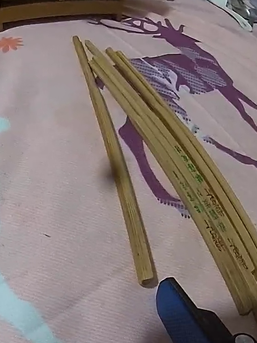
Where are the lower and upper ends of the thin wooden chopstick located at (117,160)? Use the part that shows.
(149,288) and (73,36)
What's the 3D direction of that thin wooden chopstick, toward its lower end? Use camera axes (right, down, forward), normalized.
[0.24, 0.79, -0.56]
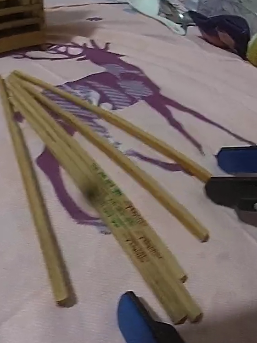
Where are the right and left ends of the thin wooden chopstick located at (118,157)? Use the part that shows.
(207,240) and (20,84)
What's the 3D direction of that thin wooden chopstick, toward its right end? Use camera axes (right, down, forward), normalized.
[0.70, 0.59, -0.41]
